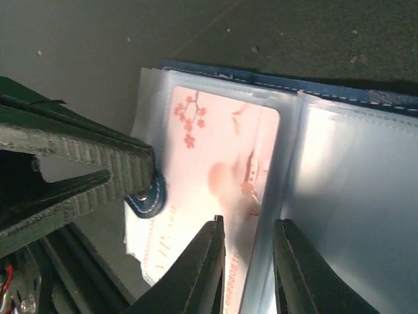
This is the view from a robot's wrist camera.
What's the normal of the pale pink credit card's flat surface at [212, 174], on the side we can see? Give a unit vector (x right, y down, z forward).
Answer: x=-0.71, y=0.06, z=-0.70
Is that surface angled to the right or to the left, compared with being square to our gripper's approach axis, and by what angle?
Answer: to the left by 41 degrees
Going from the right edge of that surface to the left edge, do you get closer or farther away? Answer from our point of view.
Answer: farther away
